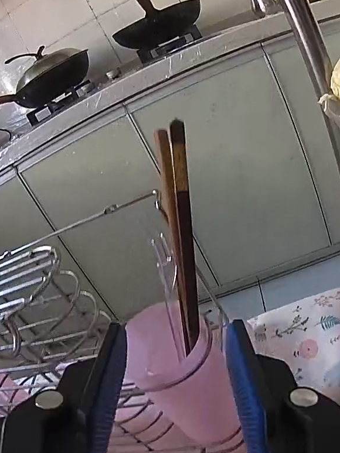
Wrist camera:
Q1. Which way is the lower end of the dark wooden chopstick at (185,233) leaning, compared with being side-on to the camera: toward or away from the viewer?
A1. away

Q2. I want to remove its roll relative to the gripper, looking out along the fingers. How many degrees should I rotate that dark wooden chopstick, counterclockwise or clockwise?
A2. turn it 5 degrees CW

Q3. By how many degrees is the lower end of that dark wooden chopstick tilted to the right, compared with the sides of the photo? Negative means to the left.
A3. 4

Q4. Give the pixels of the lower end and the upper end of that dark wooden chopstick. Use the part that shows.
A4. (194,347) and (176,119)

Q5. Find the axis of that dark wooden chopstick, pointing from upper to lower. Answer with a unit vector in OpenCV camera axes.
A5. (0.09, 0.89, 0.44)

